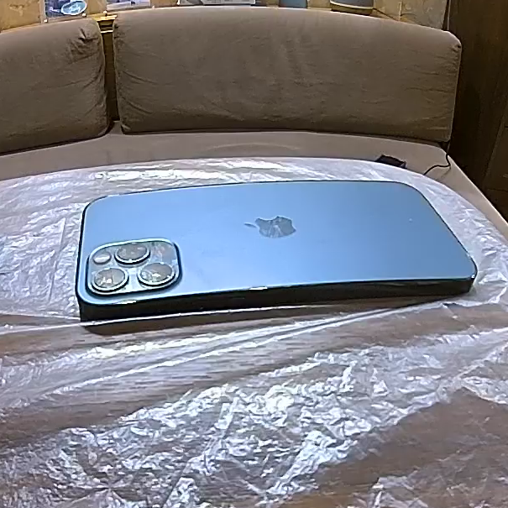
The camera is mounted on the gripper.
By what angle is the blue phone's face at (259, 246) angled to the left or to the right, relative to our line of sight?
Right by 6°
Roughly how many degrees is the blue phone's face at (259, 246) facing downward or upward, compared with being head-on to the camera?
Up by 53°
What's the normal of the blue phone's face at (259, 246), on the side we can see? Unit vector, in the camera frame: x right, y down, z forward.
x=0.05, y=-0.79, z=-0.61
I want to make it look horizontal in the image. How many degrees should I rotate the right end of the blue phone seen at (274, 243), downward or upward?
Turn it down by 5°
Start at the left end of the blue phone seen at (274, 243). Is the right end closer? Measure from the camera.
No
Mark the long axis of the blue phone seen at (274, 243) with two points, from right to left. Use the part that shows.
(474, 236) and (74, 268)
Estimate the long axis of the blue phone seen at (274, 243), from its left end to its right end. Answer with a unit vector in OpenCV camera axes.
x=0.97, y=-0.10, z=0.21
